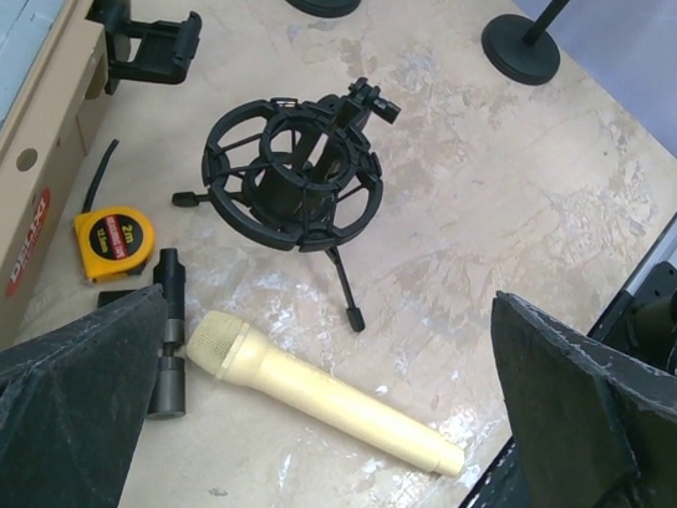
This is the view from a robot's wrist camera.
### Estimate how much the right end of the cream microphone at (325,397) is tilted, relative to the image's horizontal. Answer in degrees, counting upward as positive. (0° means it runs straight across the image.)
-28

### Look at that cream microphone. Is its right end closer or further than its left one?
further

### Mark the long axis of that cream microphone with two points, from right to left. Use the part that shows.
(461,468) and (195,329)

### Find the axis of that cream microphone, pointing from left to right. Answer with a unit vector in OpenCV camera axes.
[0.85, 0.50, 0.18]

